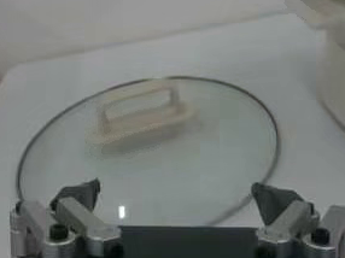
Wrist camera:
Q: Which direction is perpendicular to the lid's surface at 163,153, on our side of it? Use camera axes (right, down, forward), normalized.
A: x=-0.15, y=-0.79, z=-0.59
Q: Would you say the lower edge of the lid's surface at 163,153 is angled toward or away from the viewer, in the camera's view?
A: toward the viewer
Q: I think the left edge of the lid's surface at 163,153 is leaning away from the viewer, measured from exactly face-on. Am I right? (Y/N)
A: Y
